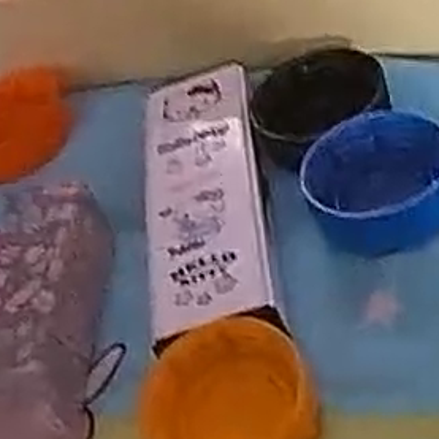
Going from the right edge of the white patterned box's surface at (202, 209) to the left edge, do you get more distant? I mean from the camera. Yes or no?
Yes.

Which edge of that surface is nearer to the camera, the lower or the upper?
Lower.

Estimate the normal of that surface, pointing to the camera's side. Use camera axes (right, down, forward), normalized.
x=-0.34, y=-0.66, z=-0.66

